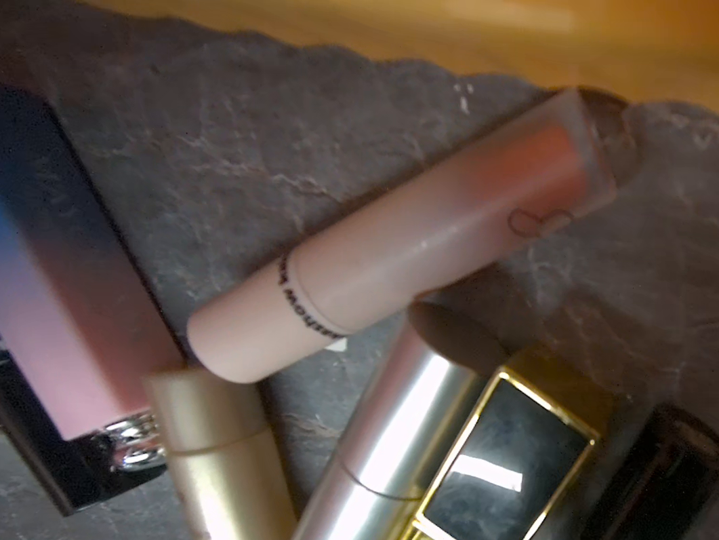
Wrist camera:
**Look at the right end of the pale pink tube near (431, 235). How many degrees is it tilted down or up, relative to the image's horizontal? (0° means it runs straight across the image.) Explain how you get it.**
Ends: right (631, 131); left (197, 357)
Result: up by 27 degrees

